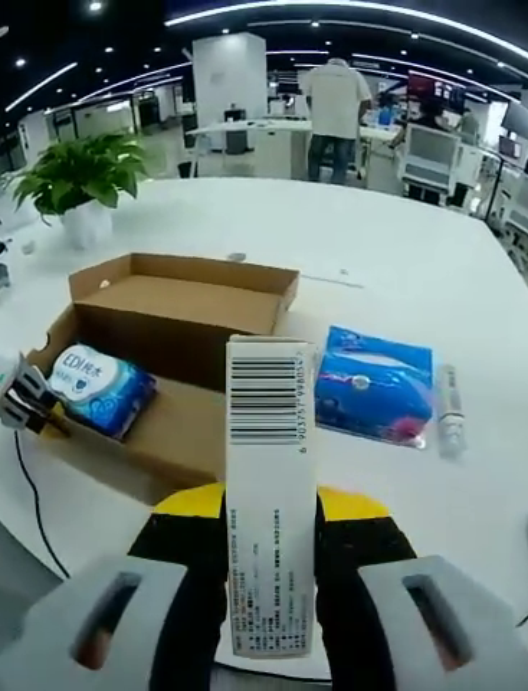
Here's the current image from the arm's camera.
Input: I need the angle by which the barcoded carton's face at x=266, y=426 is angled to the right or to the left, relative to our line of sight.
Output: 2 degrees to the right.
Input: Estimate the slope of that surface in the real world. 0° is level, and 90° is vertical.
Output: 25 degrees.
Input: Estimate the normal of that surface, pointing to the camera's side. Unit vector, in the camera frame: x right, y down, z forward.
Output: (0.03, -0.32, -0.95)
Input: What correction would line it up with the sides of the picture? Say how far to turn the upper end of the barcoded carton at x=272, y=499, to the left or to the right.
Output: Turn it 2 degrees to the right.
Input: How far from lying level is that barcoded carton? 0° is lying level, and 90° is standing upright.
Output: 22 degrees.
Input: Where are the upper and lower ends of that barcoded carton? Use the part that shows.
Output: x=265, y=336 and x=277, y=657
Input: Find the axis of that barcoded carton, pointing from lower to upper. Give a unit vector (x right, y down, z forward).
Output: (-0.04, -0.93, 0.37)
